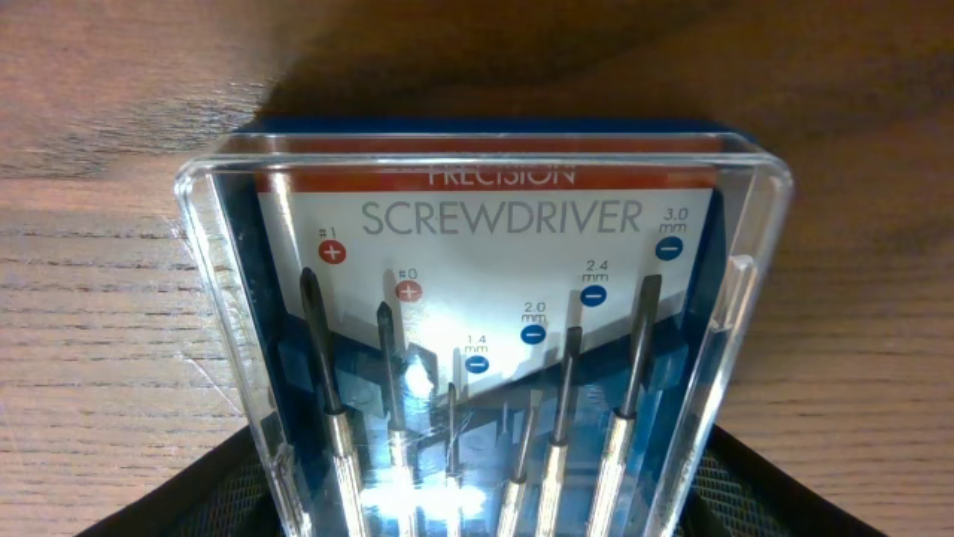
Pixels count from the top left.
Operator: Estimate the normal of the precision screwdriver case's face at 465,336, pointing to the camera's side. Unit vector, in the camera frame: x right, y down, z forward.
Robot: (0.04, 0.45, -0.89)
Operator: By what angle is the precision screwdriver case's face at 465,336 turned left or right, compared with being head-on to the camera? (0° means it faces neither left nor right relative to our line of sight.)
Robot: 2° right
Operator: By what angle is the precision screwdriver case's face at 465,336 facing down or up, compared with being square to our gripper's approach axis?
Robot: 2° down
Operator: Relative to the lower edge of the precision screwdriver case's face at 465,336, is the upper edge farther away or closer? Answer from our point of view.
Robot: closer
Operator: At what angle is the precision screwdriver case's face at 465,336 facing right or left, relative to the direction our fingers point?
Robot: 3° right
